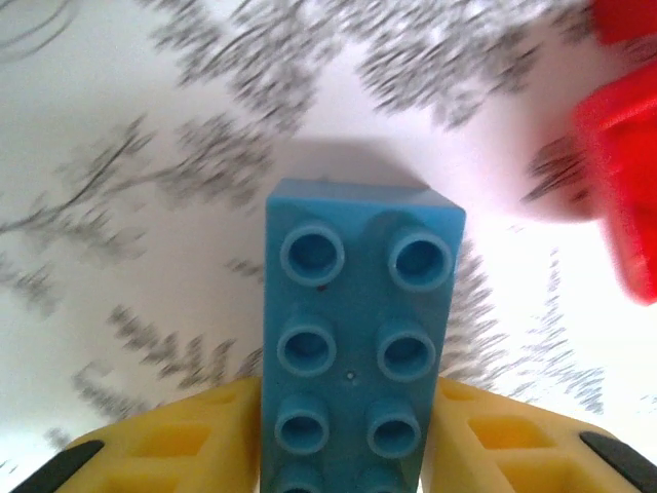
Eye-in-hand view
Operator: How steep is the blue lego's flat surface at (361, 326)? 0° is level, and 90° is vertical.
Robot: 2°
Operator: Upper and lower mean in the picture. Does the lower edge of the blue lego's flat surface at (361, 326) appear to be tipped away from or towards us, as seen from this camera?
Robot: away
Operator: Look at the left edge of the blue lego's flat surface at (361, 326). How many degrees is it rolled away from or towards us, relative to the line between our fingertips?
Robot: 0°
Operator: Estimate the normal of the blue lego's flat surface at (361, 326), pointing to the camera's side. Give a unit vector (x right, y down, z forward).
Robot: x=-0.01, y=0.30, z=-0.95
